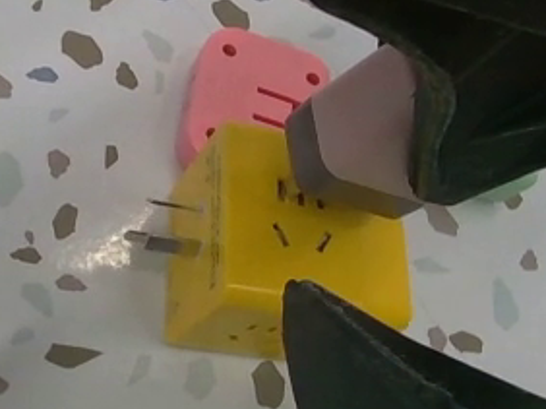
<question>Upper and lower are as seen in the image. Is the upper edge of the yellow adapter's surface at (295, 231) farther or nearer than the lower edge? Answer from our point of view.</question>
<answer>Farther.</answer>
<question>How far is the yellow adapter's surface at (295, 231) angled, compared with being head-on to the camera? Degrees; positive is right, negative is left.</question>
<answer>26</answer>
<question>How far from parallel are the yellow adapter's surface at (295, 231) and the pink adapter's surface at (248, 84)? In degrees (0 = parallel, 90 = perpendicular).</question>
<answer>2°.</answer>
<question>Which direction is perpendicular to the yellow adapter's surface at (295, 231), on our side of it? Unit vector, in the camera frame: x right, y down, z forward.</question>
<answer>(0.38, -0.36, -0.85)</answer>
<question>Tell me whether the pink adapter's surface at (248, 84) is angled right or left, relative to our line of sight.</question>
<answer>Right.</answer>
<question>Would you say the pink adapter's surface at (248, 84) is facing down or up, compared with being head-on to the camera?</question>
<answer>Up.</answer>
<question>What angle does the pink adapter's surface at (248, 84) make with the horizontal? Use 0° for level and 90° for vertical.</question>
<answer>1°.</answer>
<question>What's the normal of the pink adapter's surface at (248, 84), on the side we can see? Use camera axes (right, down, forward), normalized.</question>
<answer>(0.40, -0.38, -0.83)</answer>
